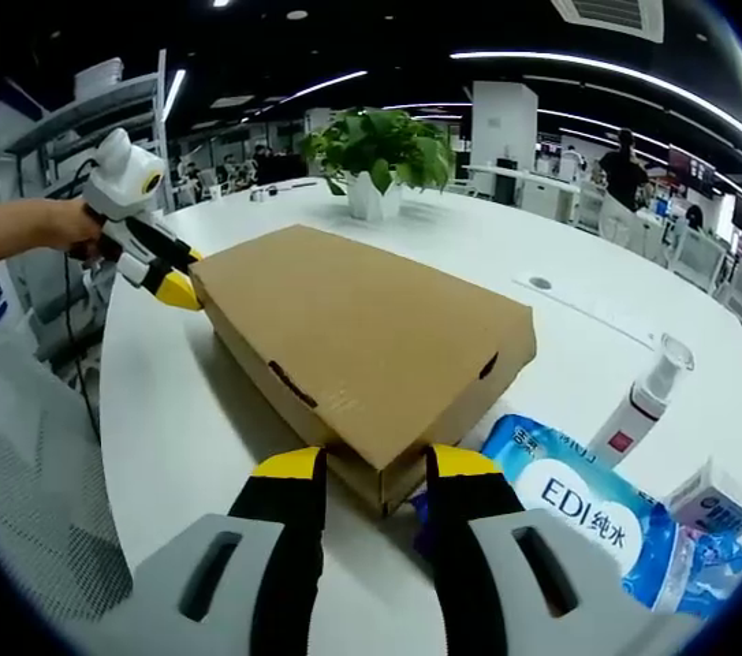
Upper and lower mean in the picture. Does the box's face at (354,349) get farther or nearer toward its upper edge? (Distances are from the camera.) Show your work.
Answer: Normal (right, down, forward): [-0.03, -0.80, -0.59]
Result: farther
